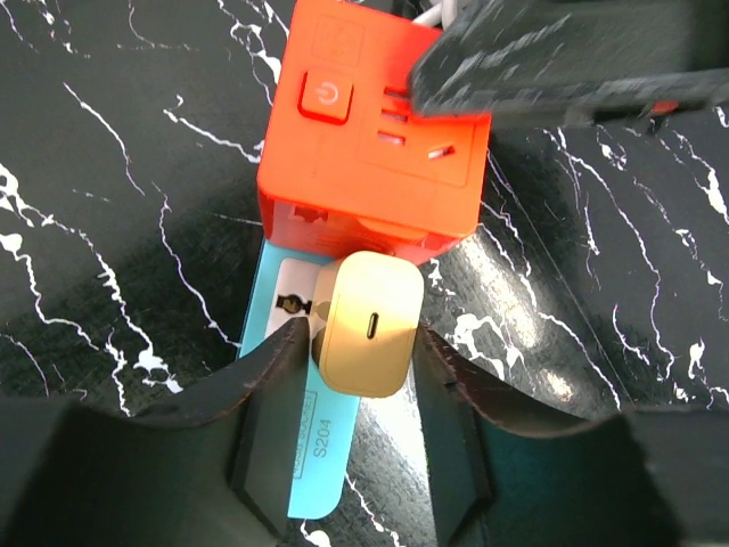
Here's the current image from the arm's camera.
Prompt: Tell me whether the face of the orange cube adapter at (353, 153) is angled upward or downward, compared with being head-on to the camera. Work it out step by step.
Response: Normal (right, down, forward): (0.17, -0.11, -0.98)
Result: Up

